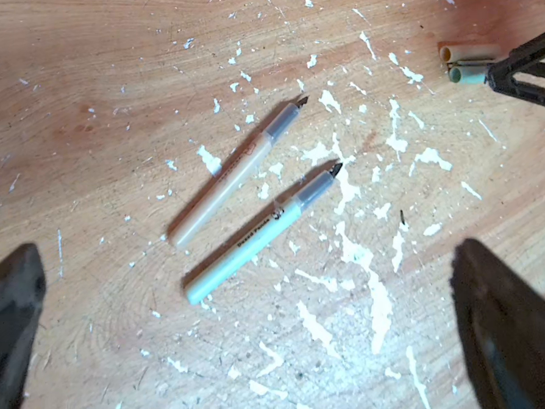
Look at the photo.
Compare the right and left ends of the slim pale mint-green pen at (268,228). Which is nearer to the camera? The left end
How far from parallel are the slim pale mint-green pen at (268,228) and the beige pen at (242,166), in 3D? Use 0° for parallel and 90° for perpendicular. 11°
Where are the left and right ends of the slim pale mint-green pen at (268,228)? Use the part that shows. (187,298) and (342,165)
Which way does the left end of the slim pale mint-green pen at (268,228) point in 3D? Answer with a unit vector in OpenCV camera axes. (-0.78, 0.57, -0.28)
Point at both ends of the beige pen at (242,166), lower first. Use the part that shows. (172,244) and (305,96)
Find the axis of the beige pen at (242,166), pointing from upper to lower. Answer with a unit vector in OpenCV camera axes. (-0.67, 0.71, -0.22)
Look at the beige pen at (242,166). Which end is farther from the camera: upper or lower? The upper end
